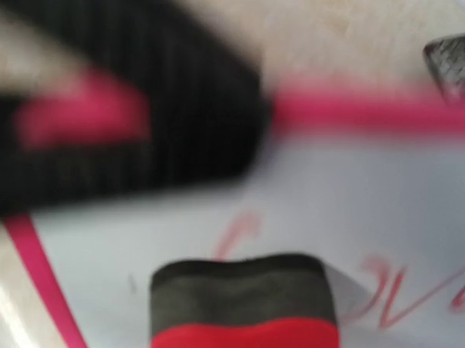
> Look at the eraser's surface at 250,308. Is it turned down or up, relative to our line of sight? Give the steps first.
Normal (right, down, forward): [-0.01, -0.62, -0.79]
Result: Up
